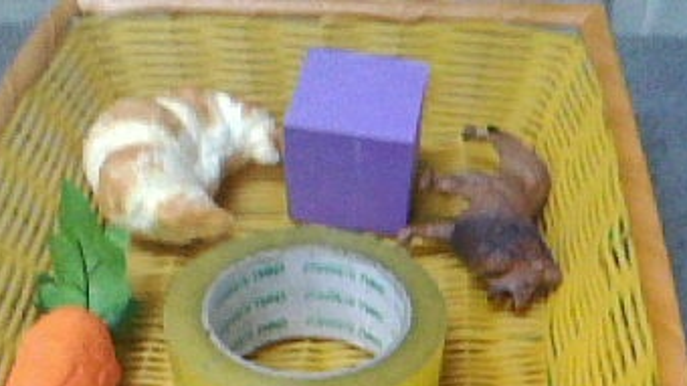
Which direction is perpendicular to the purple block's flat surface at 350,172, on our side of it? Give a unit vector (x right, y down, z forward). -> (-0.19, 0.65, -0.73)
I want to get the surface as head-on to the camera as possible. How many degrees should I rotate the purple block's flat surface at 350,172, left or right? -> Turn it 14° right
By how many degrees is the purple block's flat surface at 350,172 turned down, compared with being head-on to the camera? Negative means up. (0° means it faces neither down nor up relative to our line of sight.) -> 41
